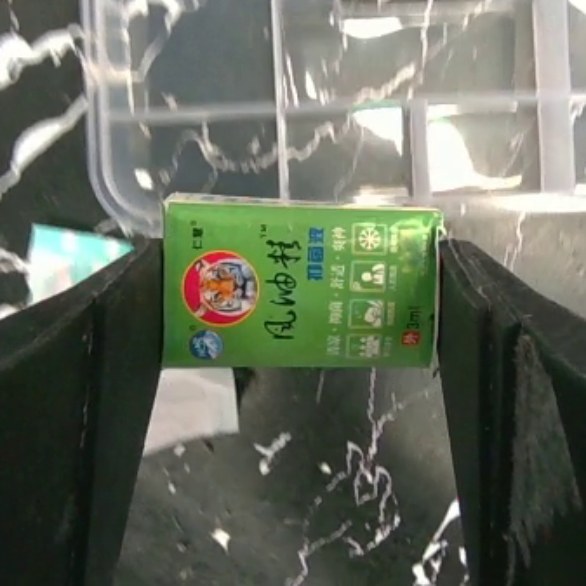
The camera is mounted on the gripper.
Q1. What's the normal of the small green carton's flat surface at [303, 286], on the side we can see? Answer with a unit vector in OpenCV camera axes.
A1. (0.03, 0.26, -0.96)

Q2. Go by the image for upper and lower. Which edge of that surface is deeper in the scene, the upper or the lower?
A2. the lower edge

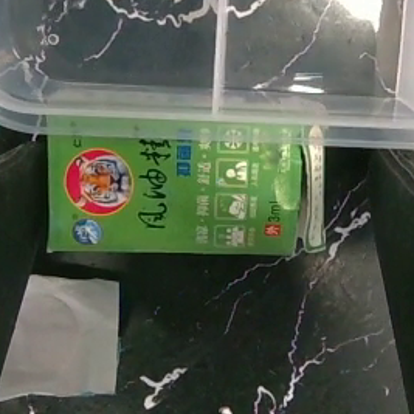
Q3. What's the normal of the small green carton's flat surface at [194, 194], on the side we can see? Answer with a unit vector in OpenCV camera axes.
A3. (-0.03, 0.40, -0.92)

